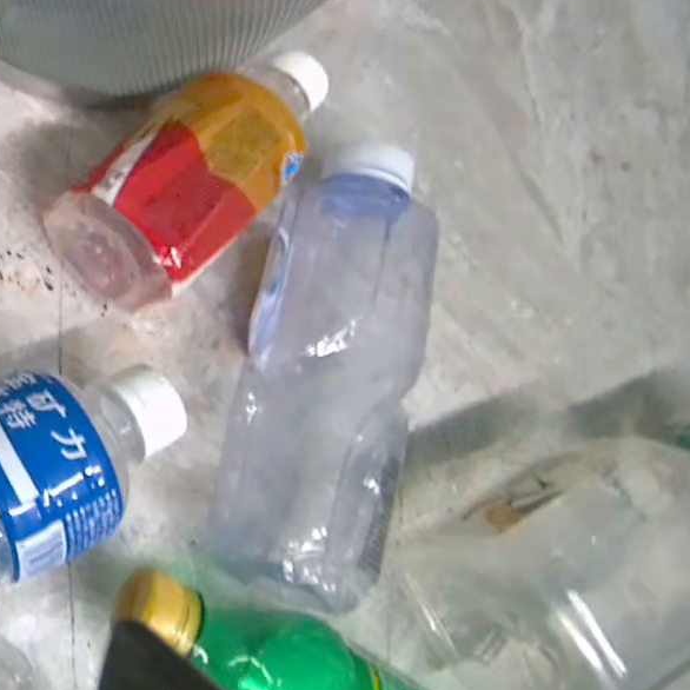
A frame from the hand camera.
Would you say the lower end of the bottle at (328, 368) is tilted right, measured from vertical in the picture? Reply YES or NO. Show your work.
Ends: lower (291, 602); upper (364, 142)
Result: NO

